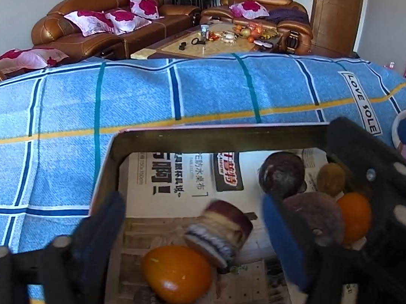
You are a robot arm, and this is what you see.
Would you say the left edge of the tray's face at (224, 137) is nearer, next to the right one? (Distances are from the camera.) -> yes
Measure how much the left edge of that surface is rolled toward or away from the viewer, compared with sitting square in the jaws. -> 4° toward the viewer
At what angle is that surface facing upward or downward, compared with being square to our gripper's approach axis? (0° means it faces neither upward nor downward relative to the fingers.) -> 31° downward
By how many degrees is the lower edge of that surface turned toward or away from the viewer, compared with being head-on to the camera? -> 48° away from the viewer
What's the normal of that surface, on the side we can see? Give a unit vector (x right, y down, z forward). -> (0.10, 0.77, -0.62)
